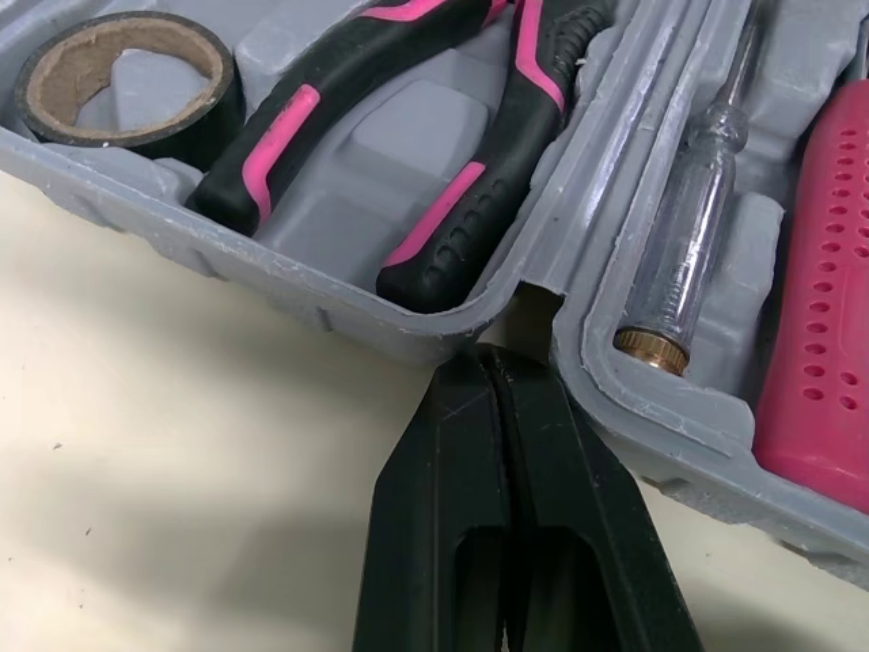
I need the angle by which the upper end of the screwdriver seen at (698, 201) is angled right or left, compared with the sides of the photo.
18° right.
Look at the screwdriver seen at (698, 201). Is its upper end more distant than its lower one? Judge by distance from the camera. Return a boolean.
True
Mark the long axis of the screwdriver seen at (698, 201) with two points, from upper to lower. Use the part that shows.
(761, 0) and (645, 365)
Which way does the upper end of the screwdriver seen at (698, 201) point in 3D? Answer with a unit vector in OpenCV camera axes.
(0.44, -0.80, 0.41)
